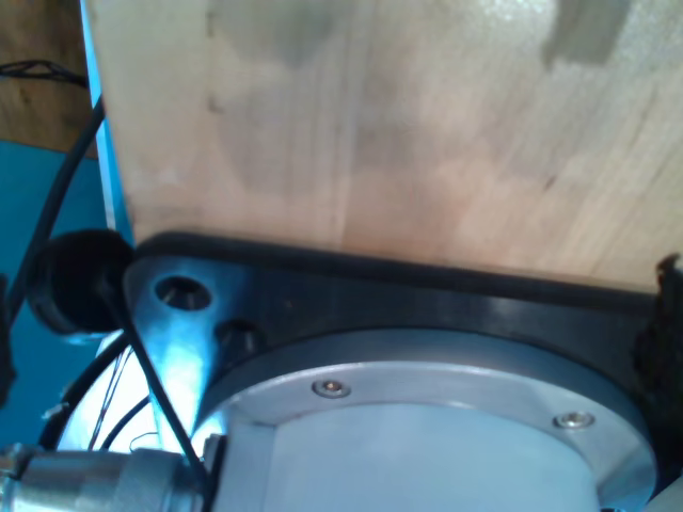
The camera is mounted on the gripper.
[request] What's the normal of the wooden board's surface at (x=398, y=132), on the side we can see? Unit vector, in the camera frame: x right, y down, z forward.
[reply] x=-0.08, y=0.73, z=-0.68
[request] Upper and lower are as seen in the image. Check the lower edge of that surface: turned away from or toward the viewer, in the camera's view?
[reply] away
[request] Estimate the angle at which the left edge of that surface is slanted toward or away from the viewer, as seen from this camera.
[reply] 1 degree away
